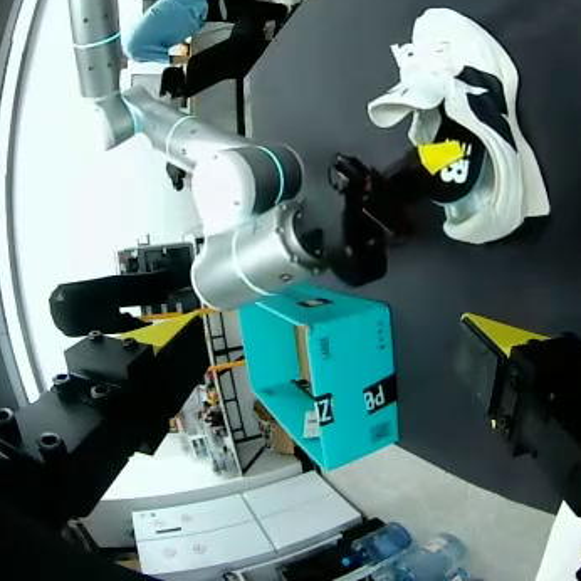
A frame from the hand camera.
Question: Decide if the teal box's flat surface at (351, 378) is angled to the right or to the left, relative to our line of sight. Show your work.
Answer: Normal (right, down, forward): x=0.41, y=0.11, z=-0.90
Result: Right.

